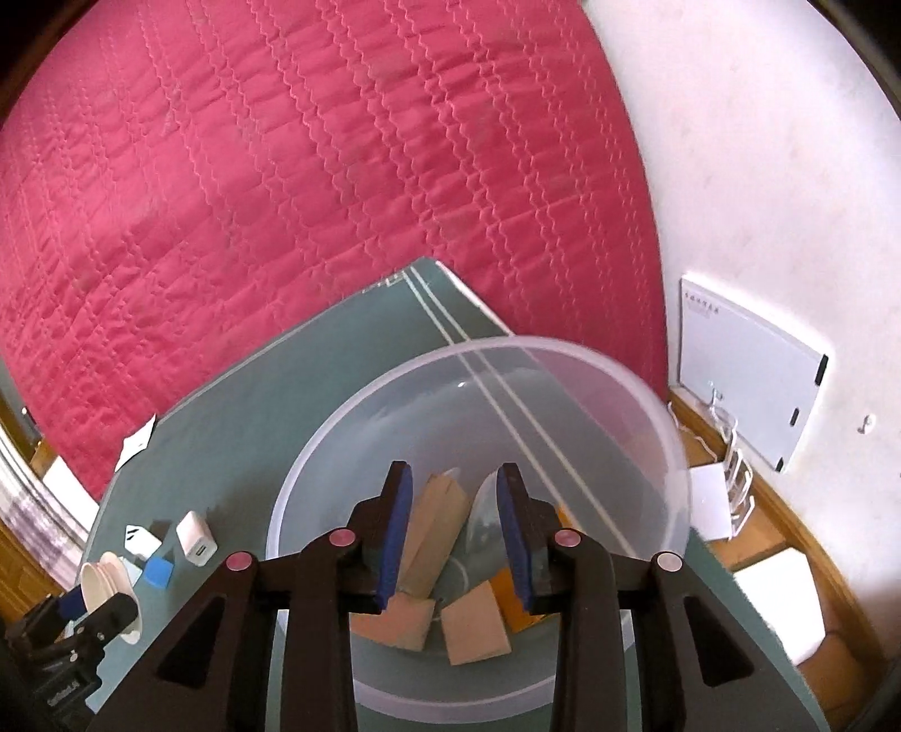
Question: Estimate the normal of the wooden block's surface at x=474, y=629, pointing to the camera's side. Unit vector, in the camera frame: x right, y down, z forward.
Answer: [-0.77, -0.44, -0.47]

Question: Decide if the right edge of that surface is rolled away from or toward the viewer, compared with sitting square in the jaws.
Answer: Toward the viewer.

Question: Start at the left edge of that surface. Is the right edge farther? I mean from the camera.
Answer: No.

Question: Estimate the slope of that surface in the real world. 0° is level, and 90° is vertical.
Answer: 31°.

